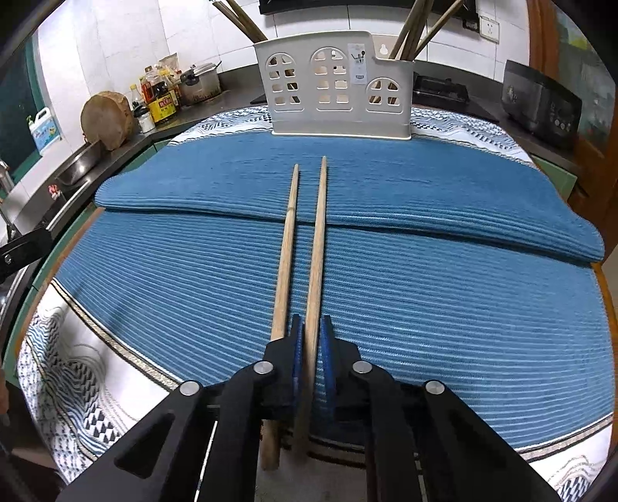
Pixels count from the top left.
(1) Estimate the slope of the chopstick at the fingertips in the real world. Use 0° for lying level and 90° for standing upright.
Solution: 1 degree
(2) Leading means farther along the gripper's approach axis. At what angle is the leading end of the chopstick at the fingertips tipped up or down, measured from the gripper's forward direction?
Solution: 40 degrees up
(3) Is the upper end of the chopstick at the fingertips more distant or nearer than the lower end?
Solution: more distant
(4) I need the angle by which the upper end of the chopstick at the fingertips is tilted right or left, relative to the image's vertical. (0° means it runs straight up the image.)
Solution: 5 degrees right
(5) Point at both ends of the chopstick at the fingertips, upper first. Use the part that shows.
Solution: column 324, row 156 and column 299, row 459
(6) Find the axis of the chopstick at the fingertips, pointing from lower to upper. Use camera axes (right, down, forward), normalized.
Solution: [0.08, -0.79, 0.61]
